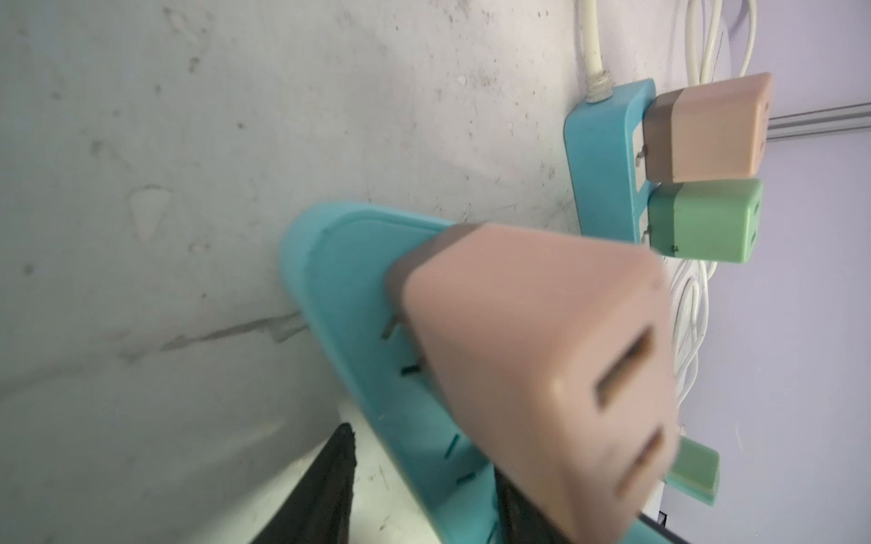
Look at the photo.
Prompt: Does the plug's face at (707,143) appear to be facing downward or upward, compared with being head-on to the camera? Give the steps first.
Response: Normal (right, down, forward): (-0.64, 0.64, -0.43)
Result: down

